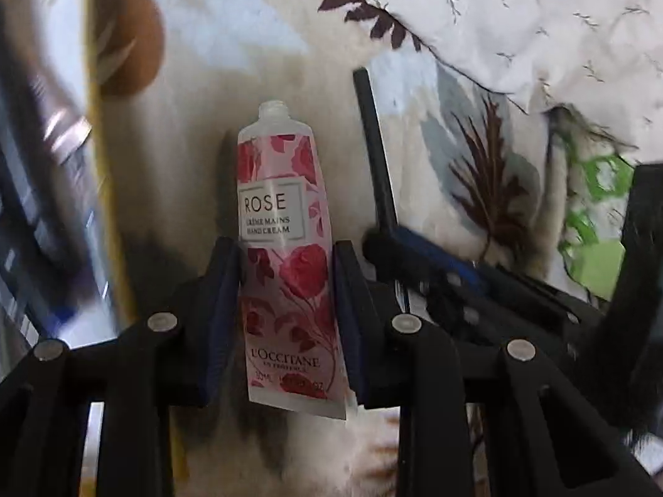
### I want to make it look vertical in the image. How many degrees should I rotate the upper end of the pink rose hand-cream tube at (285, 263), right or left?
turn it right by 4 degrees

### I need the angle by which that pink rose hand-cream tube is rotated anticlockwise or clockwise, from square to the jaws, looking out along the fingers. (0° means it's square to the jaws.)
anticlockwise by 5 degrees

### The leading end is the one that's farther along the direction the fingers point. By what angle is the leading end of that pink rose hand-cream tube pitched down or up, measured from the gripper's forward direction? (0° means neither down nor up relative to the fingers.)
up by 65 degrees

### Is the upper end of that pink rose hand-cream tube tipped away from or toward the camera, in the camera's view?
toward

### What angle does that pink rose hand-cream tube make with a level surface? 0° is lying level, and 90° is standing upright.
2 degrees

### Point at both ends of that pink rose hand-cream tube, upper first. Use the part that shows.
(273, 99) and (298, 425)

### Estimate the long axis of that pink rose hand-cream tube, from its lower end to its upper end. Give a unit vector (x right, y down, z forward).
[-0.08, -0.99, -0.10]

